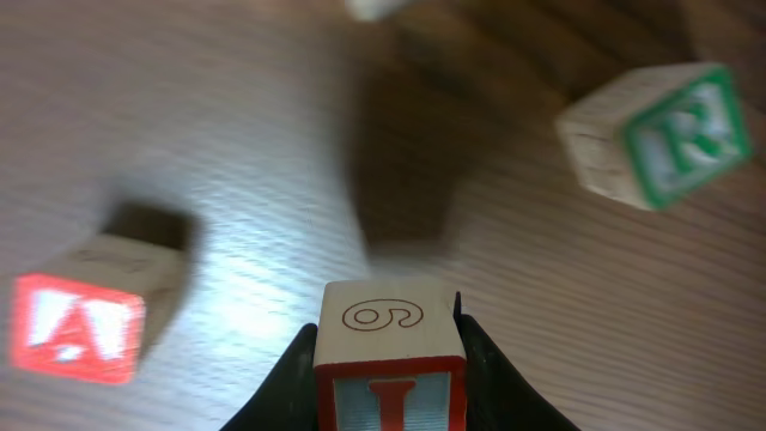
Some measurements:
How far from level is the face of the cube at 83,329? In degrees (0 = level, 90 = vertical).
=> 1 degree.
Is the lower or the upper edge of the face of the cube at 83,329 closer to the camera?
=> The upper edge.
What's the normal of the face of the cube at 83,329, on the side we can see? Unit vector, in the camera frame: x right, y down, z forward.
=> (0.07, 0.28, -0.96)
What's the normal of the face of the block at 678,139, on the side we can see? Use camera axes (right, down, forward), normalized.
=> (0.07, 0.27, -0.96)
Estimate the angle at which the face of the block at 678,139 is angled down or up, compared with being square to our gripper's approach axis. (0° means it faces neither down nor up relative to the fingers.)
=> 9 degrees up.
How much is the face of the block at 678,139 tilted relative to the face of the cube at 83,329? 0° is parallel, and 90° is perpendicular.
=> 1 degree.
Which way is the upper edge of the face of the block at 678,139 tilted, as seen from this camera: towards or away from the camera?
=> Towards the camera.
